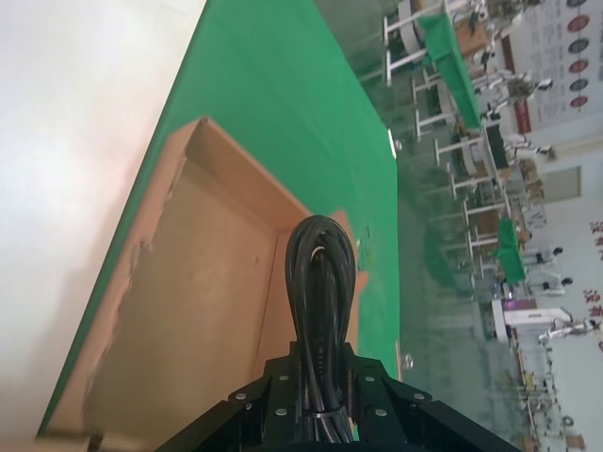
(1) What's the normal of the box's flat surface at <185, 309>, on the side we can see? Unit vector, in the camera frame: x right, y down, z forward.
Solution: (0.84, -0.20, -0.51)
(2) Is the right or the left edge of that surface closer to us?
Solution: the left edge
